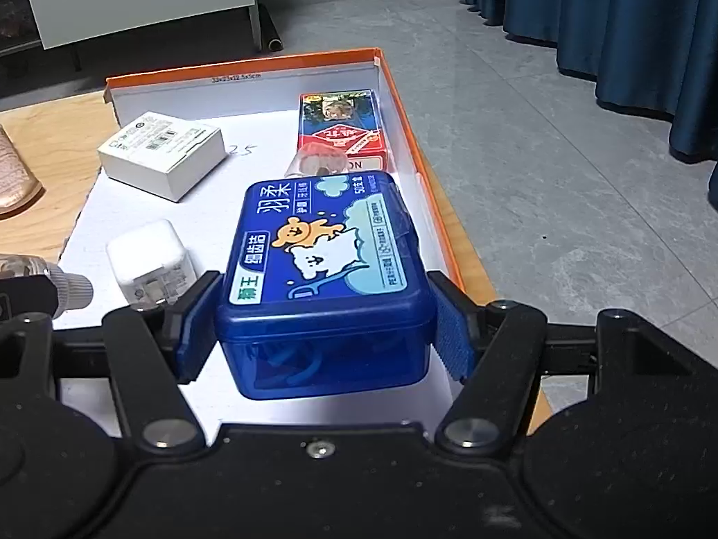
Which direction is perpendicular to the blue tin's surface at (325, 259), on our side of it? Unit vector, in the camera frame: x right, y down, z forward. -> [-0.06, -0.81, -0.59]
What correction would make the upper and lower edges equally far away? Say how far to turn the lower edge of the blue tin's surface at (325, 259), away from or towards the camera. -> turn it 55 degrees away from the camera
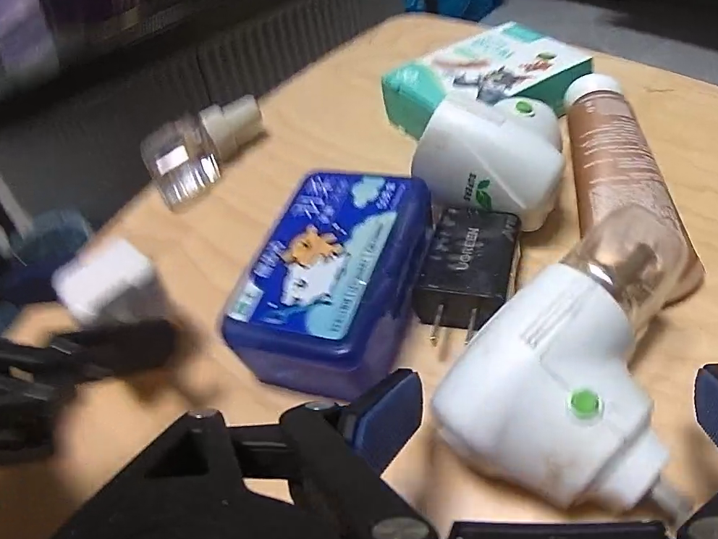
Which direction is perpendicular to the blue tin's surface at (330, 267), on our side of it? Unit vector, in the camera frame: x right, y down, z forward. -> [-0.24, -0.64, -0.73]
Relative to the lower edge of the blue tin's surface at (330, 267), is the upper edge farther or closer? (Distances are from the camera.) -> farther
